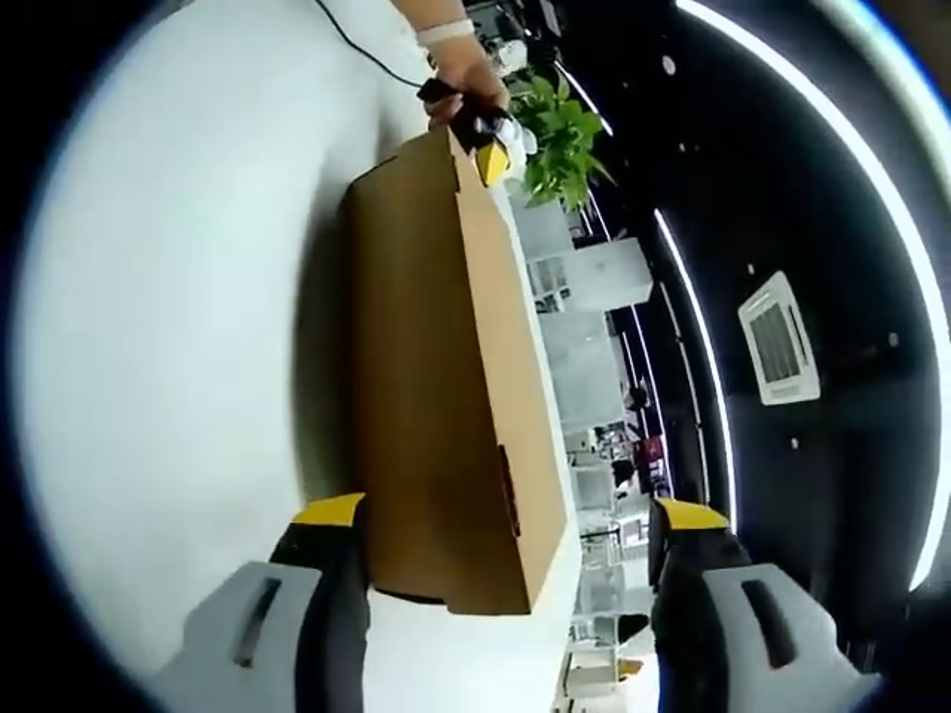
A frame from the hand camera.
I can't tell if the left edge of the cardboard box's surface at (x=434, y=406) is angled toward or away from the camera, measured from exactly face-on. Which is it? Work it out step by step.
Normal (right, down, forward): x=-0.40, y=-0.20, z=-0.90
Result: Away from the camera.
